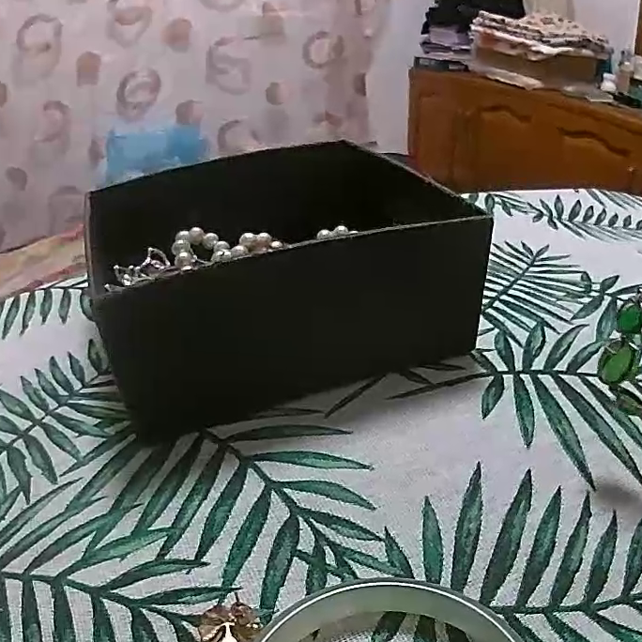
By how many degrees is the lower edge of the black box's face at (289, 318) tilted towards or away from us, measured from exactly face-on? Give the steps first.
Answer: Normal (right, down, forward): [0.37, 0.48, -0.80]
Result: Away by 30°.
